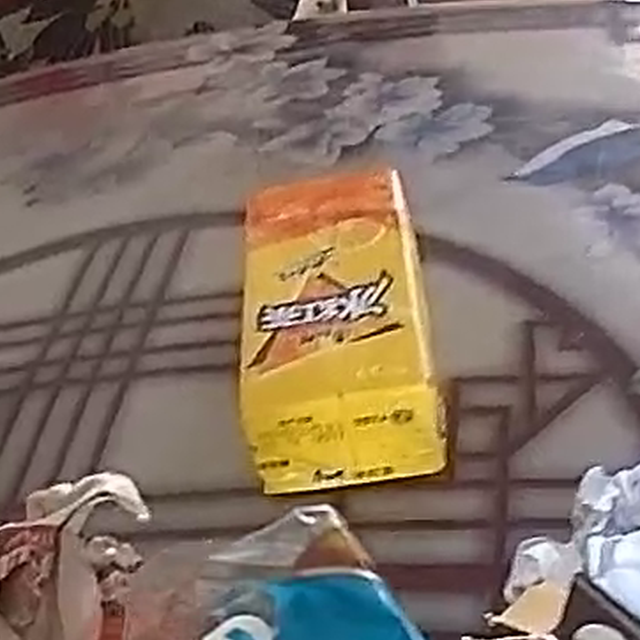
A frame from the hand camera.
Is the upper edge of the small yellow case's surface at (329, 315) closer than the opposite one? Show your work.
Normal (right, down, forward): (-0.18, -0.80, -0.58)
Result: no
